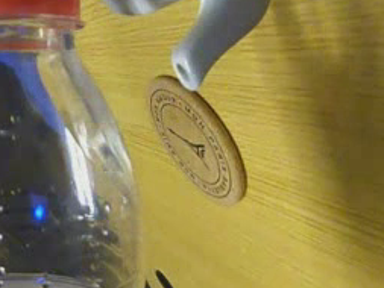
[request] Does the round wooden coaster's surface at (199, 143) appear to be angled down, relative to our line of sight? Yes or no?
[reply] yes
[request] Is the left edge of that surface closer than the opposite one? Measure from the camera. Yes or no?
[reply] no
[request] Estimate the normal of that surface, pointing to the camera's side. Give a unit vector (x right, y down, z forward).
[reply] [-0.79, 0.50, -0.37]
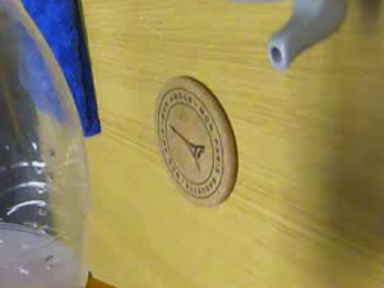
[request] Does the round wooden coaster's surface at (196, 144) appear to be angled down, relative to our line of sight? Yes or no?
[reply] yes
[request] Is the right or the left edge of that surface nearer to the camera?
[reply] right
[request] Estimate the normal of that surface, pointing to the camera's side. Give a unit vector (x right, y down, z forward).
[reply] [-0.82, 0.27, -0.51]
